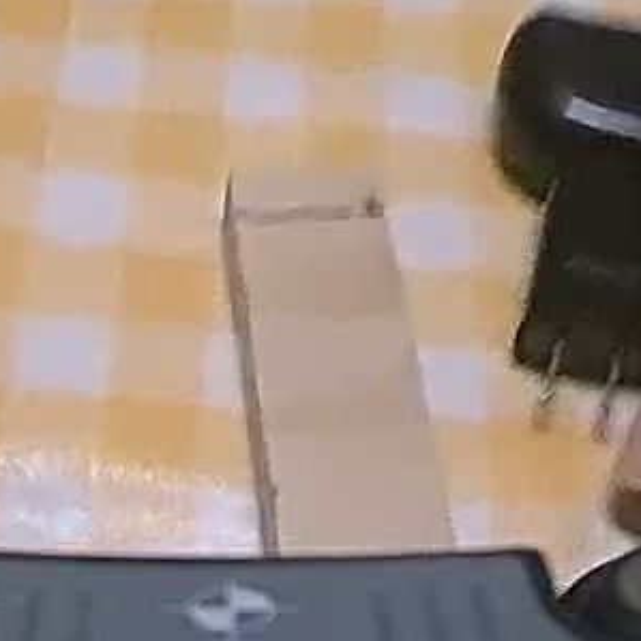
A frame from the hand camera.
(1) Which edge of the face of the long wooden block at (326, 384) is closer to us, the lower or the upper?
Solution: the lower edge
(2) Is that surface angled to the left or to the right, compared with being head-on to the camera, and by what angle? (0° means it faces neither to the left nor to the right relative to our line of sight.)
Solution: 3° to the right
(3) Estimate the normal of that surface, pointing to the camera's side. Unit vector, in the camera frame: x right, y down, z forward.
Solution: x=0.04, y=-0.56, z=-0.83
